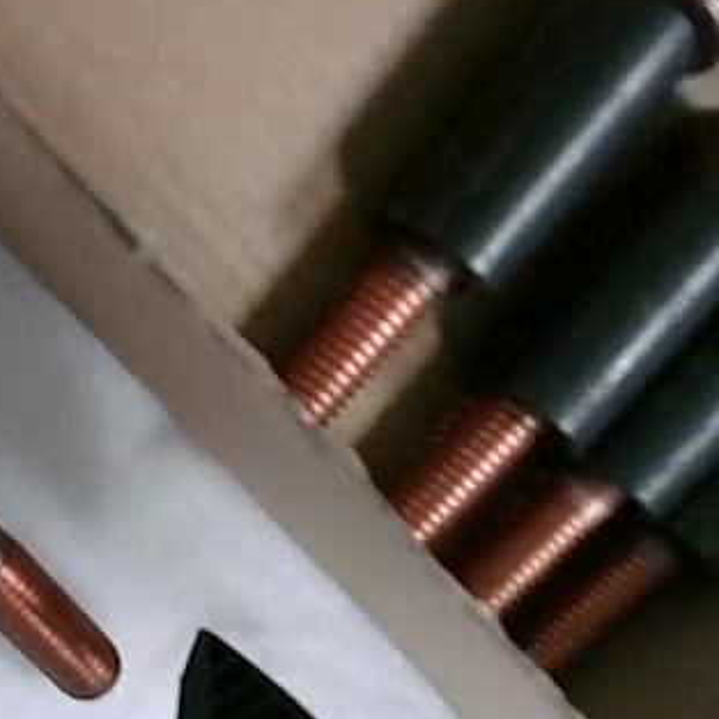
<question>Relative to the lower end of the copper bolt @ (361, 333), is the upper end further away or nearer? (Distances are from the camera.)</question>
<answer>Further away</answer>
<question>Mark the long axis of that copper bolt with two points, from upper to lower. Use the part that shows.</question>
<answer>(432, 250) and (295, 411)</answer>
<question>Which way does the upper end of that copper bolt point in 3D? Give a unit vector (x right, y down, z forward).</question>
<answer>x=0.61, y=-0.76, z=0.21</answer>
